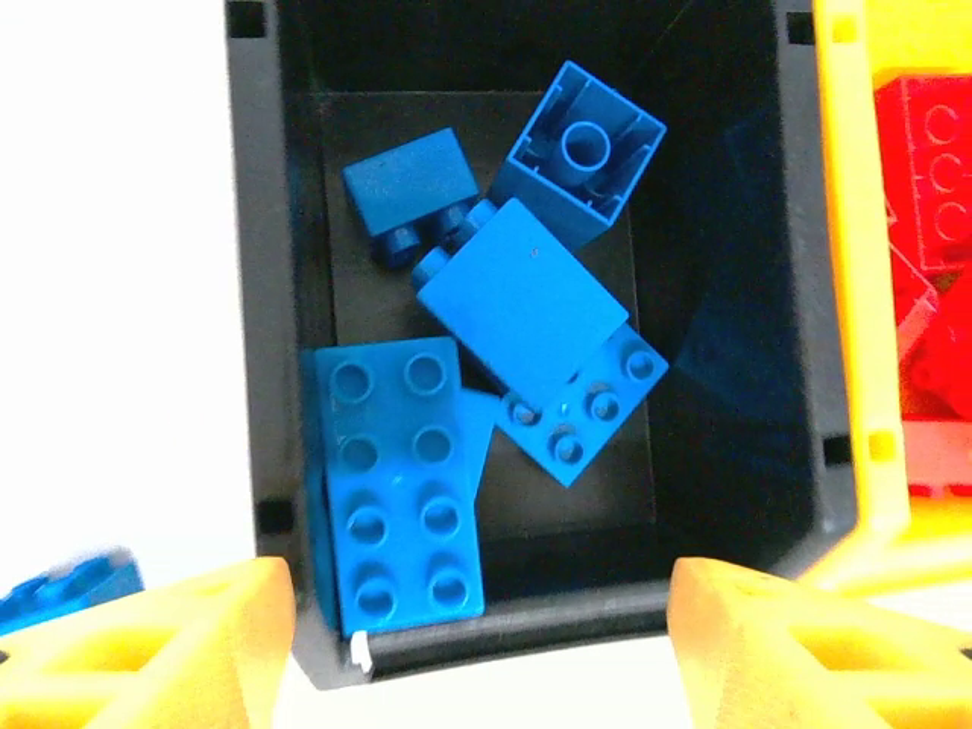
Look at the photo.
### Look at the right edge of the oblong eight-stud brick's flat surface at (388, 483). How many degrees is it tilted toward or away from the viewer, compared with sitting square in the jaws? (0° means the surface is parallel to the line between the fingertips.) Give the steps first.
Normal (right, down, forward): [0.17, -0.02, -0.99]
Line between the fingertips: [1.00, -0.01, 0.01]
Result: Away by 9°

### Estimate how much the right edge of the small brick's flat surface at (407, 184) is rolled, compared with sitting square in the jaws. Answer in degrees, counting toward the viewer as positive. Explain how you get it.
Normal (right, down, forward): [0.15, -0.07, -0.99]
Line between the fingertips: [1.00, -0.01, 0.01]
Result: -8

